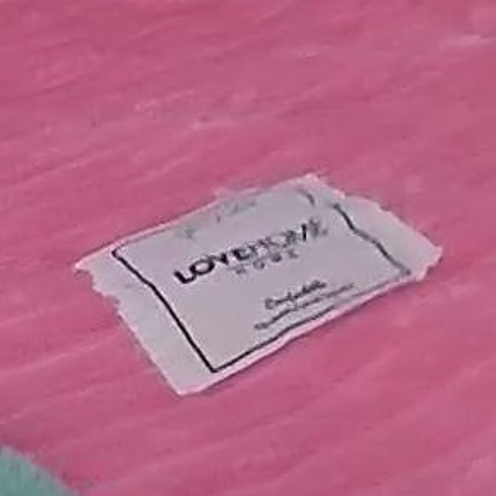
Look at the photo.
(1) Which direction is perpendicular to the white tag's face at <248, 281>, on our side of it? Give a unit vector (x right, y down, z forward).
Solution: [-0.03, -0.85, -0.53]
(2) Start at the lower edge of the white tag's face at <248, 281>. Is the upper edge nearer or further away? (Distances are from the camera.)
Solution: Further away.
